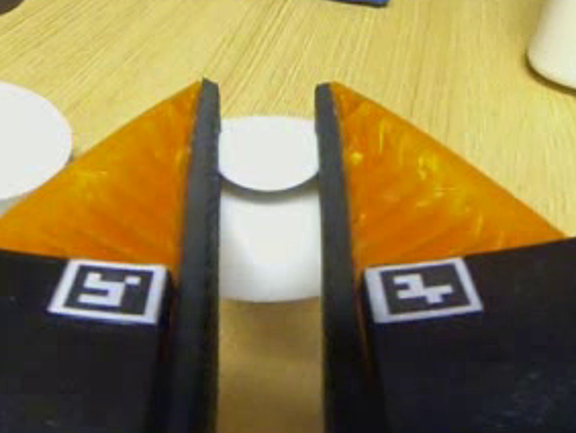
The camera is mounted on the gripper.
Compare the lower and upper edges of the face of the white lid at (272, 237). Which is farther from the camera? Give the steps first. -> Normal (right, down, forward): x=-0.03, y=-0.47, z=-0.88
Result: Upper
